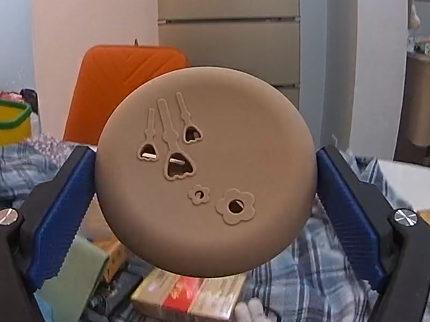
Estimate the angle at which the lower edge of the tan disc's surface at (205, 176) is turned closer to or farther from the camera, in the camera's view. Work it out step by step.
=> Normal (right, down, forward): x=-0.01, y=-0.25, z=-0.97
Result: 12° closer to the camera
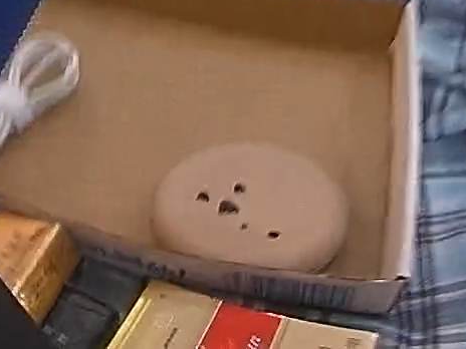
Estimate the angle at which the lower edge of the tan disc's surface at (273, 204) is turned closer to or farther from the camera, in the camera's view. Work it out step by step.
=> Normal (right, down, forward): x=0.00, y=-0.58, z=-0.81
Result: 33° closer to the camera
